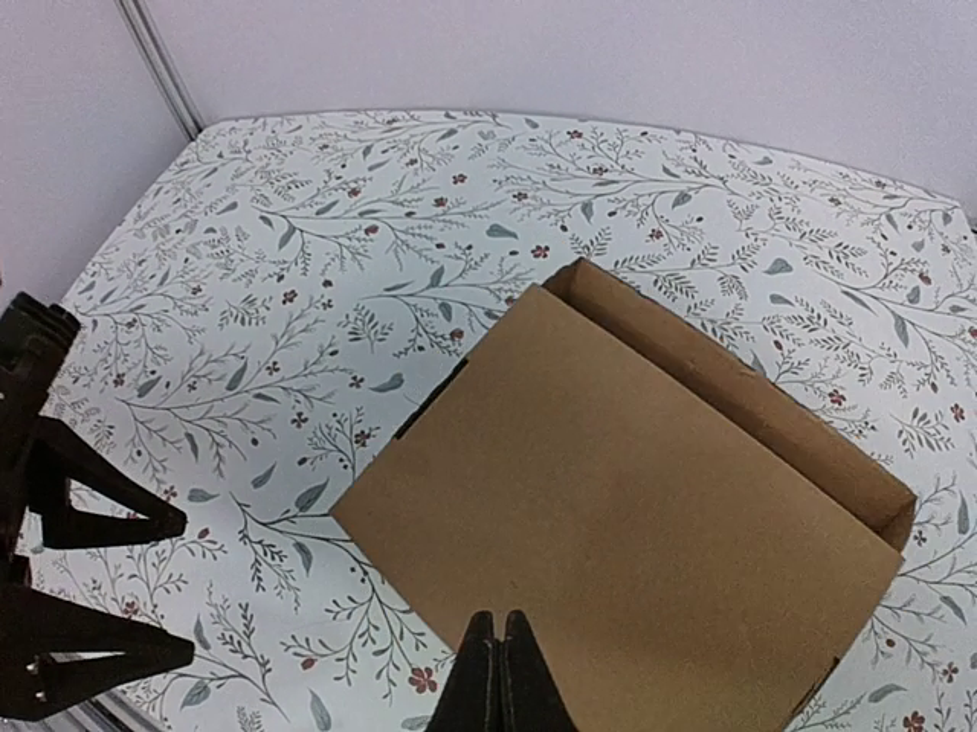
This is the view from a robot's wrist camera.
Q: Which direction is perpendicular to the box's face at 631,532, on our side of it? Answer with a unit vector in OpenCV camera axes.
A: (-0.28, -0.38, -0.88)
